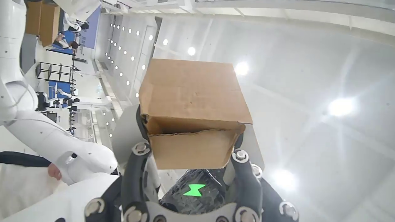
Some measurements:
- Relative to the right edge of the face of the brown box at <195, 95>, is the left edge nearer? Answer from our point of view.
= yes
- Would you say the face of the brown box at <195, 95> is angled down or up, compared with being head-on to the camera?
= up
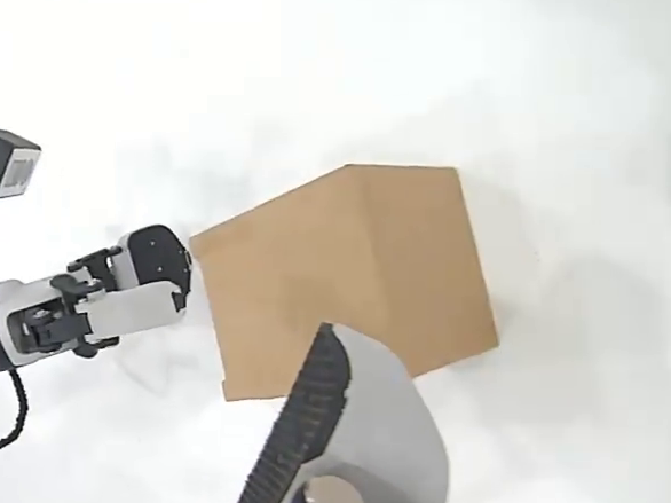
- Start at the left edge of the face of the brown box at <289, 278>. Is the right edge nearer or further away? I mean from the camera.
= nearer
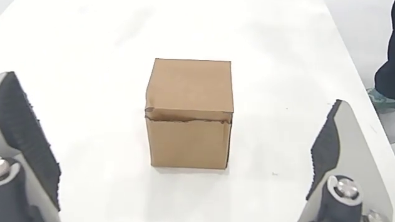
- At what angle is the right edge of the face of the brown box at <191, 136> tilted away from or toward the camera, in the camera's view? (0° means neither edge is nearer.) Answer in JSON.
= {"direction": "toward", "degrees": 4}
